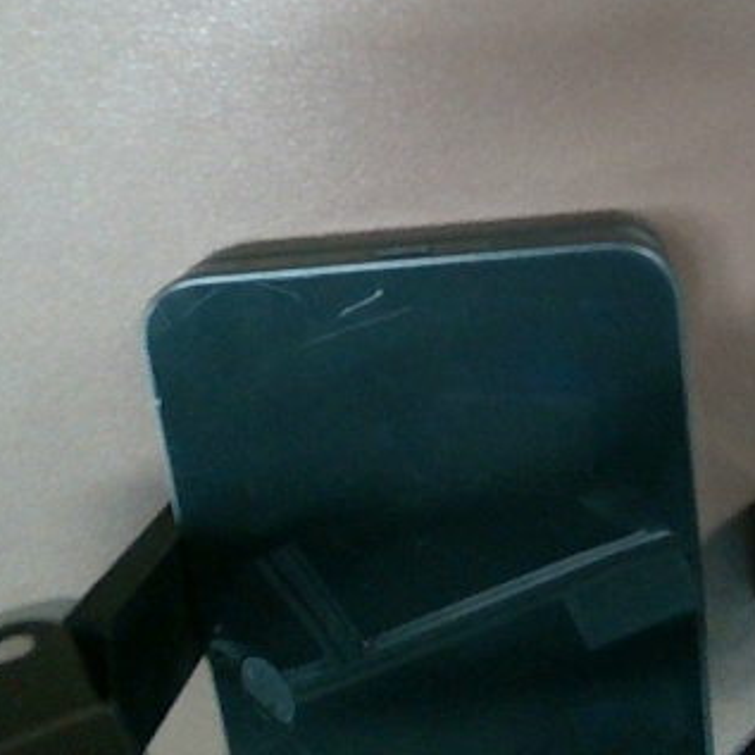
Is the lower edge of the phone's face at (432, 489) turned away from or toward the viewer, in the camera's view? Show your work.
Normal (right, down, forward): (-0.21, 0.35, -0.91)
Result: away
